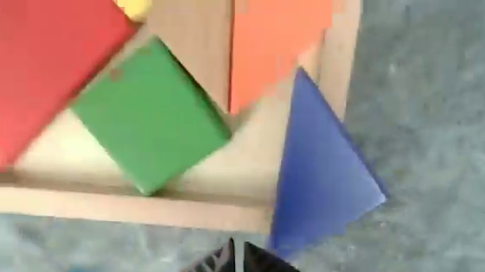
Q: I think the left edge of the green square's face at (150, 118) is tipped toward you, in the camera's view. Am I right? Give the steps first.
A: Normal (right, down, forward): (-0.09, 0.25, -0.96)
Result: No
